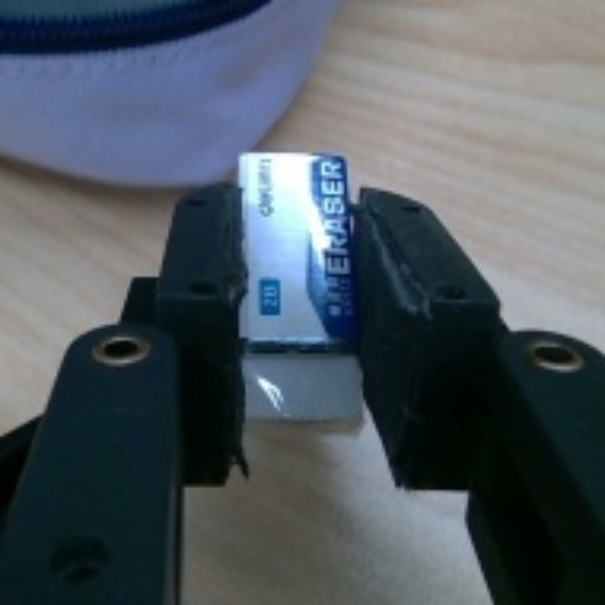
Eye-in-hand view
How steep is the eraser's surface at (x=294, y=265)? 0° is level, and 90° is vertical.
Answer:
9 deg
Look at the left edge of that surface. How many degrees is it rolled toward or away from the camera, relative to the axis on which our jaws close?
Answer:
4 deg away
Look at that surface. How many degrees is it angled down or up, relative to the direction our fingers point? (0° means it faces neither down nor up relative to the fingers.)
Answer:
45 deg up
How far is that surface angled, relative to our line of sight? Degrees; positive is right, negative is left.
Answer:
0
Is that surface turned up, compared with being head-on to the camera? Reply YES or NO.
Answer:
YES
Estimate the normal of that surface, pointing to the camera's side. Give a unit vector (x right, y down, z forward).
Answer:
(0.01, -0.35, -0.94)
